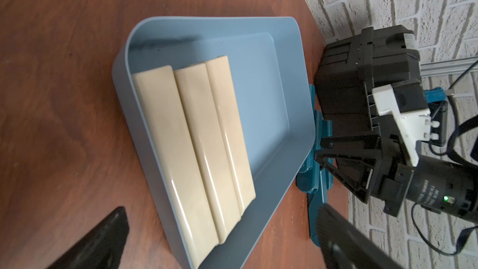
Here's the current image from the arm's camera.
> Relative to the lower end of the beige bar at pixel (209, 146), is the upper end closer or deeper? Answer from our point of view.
closer
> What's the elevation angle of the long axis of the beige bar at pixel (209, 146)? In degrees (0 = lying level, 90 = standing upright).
2 deg
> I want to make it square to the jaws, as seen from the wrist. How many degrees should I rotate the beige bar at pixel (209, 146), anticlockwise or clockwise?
turn it clockwise by 13 deg
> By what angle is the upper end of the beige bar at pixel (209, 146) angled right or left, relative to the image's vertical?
left by 14 deg
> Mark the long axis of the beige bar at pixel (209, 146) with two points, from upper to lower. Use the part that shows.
(189, 66) and (232, 239)
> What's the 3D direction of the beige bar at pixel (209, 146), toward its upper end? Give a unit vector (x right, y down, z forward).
x=-0.20, y=-0.91, z=-0.37
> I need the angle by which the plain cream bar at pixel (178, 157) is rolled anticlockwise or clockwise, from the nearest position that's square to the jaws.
anticlockwise by 12 deg
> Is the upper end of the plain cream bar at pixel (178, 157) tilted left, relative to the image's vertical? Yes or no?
yes
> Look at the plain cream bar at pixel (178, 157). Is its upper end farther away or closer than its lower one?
closer
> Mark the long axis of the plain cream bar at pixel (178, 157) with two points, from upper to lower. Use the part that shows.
(153, 68) and (206, 262)
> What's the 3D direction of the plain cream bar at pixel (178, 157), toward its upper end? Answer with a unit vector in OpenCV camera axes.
x=-0.19, y=-0.91, z=-0.38
